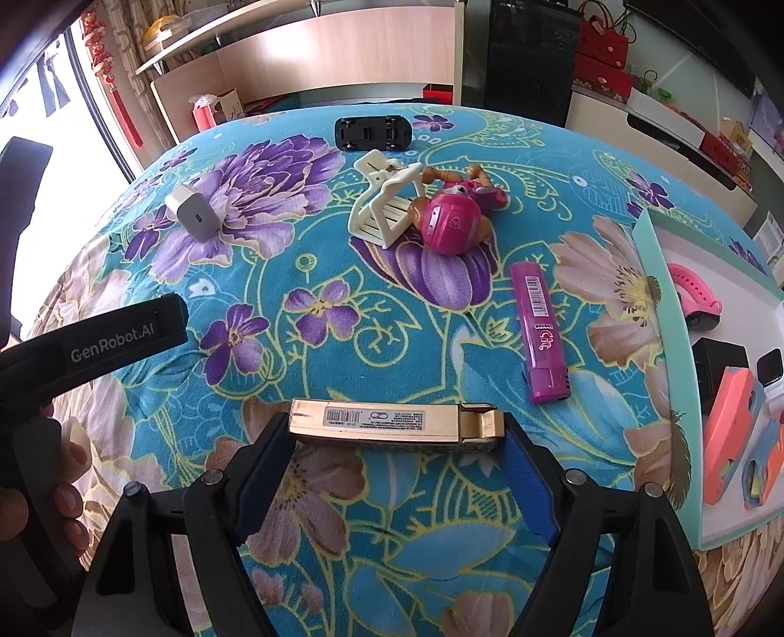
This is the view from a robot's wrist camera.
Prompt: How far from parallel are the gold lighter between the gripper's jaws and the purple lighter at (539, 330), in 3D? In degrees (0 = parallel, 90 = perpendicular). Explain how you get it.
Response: Ends: right (504, 429); left (289, 416)
Axis, left to right (right, down, forward): x=1.00, y=0.04, z=-0.08
Other ends: upper (522, 261); lower (551, 401)
Other axis, lower to upper: x=0.06, y=-0.84, z=0.54
Result: 89°

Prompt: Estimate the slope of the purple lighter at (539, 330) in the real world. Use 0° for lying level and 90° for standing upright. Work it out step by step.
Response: Ends: upper (522, 261); lower (551, 401)
Axis, lower to upper (right, down, forward): x=0.06, y=-0.84, z=0.54
Up: x=-0.06, y=-0.53, z=-0.84
Result: 0°

